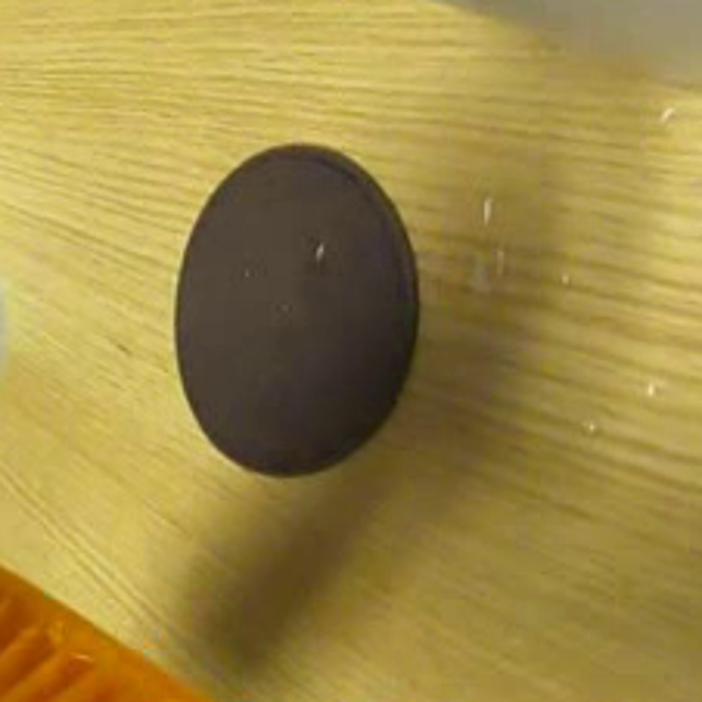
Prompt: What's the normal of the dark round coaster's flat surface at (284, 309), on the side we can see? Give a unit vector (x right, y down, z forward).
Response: (-0.63, 0.05, -0.77)

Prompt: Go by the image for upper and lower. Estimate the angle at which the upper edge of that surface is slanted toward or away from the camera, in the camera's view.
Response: toward by 1 degree

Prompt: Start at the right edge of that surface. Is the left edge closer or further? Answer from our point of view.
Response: further

